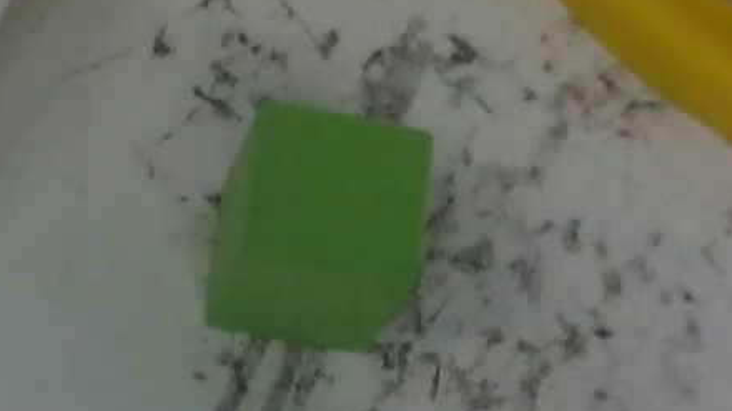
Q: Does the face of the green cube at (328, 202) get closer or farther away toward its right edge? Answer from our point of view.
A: farther away
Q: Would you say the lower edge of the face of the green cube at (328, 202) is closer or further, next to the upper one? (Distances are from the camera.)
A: closer
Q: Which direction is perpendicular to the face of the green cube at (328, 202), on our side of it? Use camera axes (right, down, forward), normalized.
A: [0.26, -0.44, -0.86]
